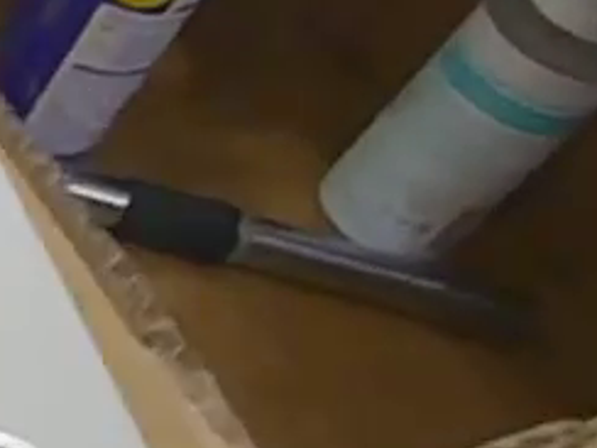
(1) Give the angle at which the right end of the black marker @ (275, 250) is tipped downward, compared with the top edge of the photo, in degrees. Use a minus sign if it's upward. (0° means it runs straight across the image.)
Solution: 15
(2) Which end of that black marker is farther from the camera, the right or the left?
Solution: The right end.
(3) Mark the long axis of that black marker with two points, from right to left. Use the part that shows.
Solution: (526, 317) and (53, 191)
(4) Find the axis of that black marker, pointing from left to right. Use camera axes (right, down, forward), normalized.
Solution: (0.86, 0.25, 0.45)
